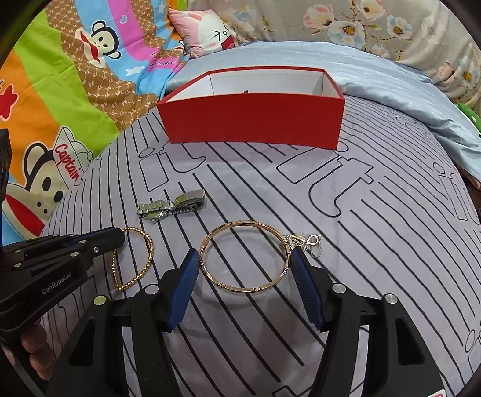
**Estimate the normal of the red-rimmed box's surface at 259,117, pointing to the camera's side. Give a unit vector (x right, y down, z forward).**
(-0.24, 0.78, -0.58)

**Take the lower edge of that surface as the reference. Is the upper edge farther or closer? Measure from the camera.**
Closer.

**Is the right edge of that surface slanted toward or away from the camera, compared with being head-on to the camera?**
Toward the camera.

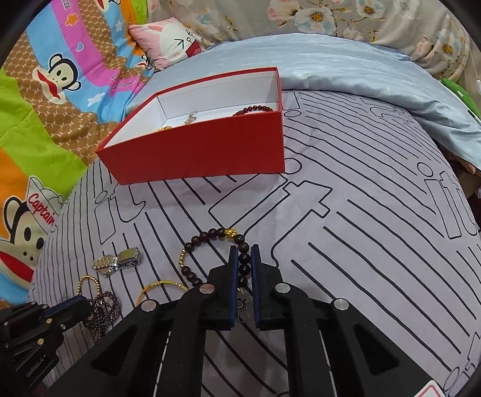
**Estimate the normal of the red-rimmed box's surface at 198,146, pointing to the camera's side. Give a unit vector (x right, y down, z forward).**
(-0.13, 0.80, -0.58)

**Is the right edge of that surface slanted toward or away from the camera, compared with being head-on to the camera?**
Toward the camera.

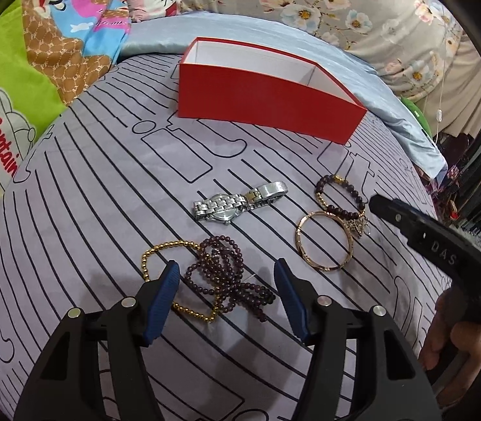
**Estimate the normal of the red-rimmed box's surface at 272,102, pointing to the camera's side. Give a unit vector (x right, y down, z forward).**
(0.06, 0.87, -0.48)

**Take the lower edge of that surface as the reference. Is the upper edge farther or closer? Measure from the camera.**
Closer.

